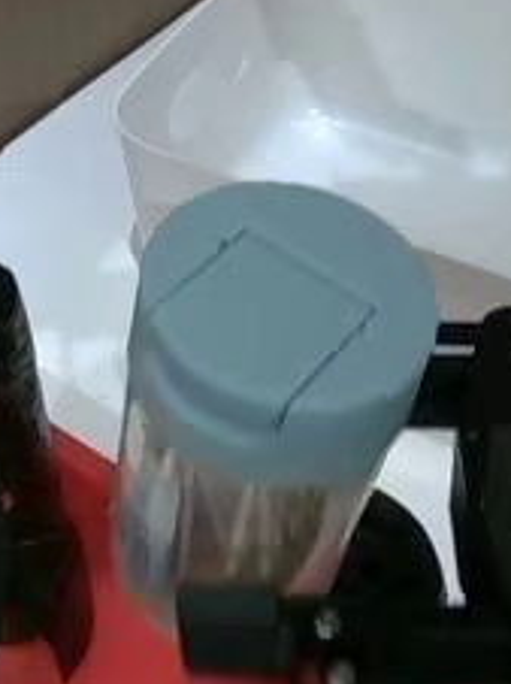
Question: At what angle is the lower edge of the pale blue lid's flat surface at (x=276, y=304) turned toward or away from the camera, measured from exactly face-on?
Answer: 42 degrees toward.

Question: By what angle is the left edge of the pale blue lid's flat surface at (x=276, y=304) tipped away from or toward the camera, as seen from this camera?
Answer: 7 degrees toward.

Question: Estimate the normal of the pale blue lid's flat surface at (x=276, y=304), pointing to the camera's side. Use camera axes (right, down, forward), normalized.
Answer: (0.08, -0.64, -0.76)

